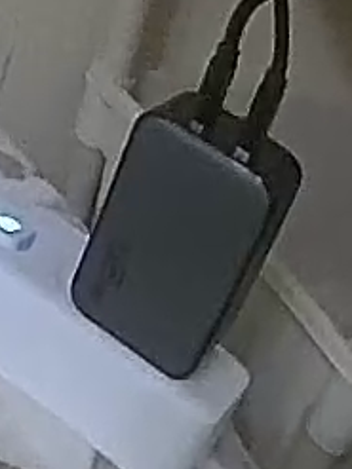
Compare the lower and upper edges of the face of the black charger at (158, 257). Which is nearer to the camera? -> upper
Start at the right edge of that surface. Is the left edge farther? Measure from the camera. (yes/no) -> yes
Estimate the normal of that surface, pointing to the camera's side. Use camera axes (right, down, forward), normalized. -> x=-0.29, y=0.32, z=-0.90
